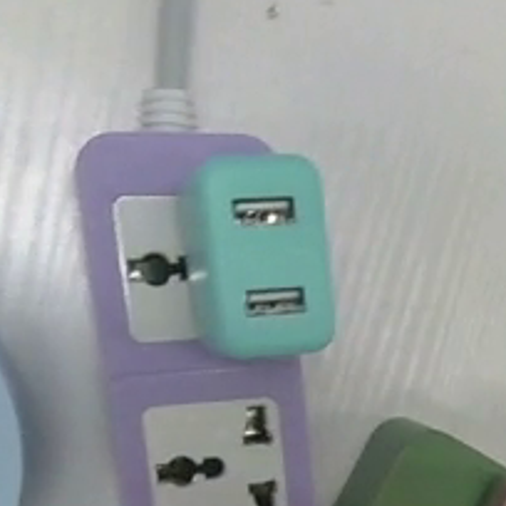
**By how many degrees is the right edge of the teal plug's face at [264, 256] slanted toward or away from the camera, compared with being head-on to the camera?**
12 degrees away

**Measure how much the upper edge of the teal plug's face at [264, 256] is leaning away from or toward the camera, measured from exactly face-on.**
2 degrees away

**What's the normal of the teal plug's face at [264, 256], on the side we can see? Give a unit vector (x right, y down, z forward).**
x=0.19, y=-0.05, z=-0.98

